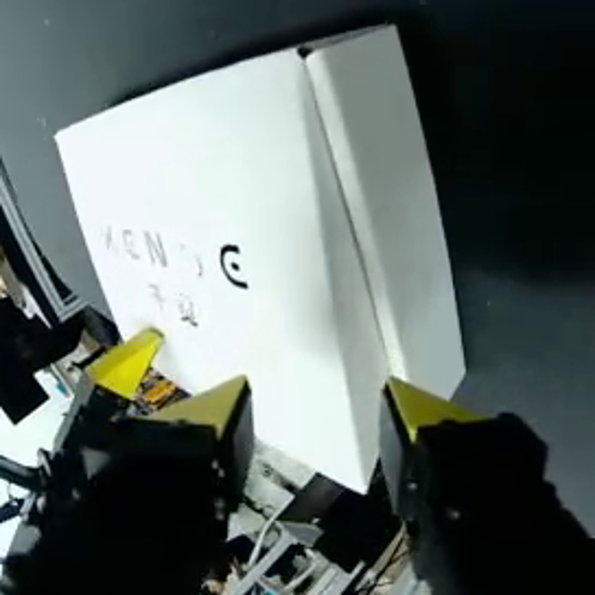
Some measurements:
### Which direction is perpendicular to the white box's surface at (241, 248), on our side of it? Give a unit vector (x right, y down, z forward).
x=-0.66, y=0.45, z=-0.60

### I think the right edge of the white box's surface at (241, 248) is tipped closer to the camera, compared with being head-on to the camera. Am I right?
yep

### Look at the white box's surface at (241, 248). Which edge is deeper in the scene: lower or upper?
lower

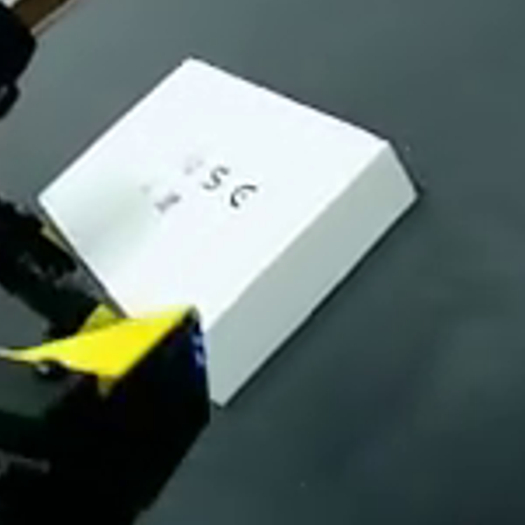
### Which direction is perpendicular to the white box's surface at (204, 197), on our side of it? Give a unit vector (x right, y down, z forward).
x=-0.48, y=-0.58, z=-0.66

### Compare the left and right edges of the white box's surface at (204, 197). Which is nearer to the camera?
right

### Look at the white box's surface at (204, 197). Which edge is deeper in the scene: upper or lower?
upper

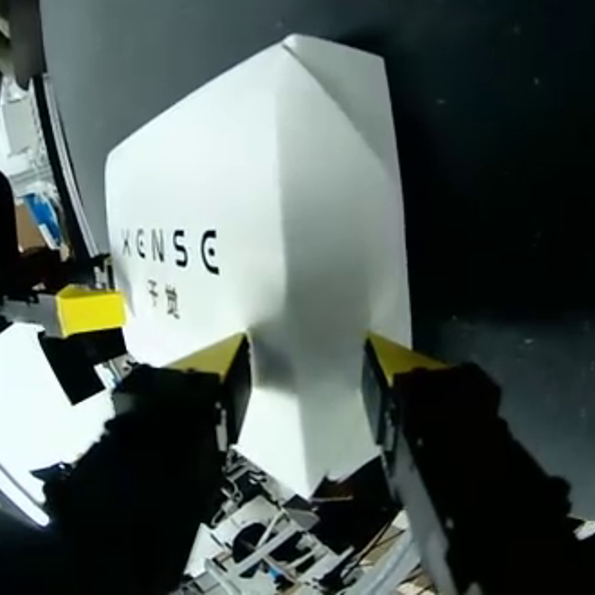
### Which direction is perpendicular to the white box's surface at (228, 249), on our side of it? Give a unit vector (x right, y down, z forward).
x=-0.75, y=0.22, z=-0.62

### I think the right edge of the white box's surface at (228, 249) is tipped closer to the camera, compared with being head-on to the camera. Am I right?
yep

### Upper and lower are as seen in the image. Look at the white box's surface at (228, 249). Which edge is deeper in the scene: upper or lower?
lower

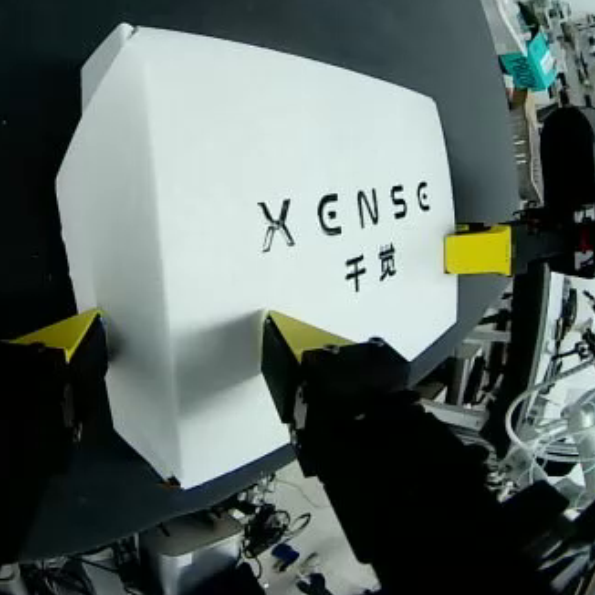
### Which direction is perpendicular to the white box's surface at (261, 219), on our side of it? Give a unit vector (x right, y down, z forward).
x=0.73, y=0.14, z=-0.67

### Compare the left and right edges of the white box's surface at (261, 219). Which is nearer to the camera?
left

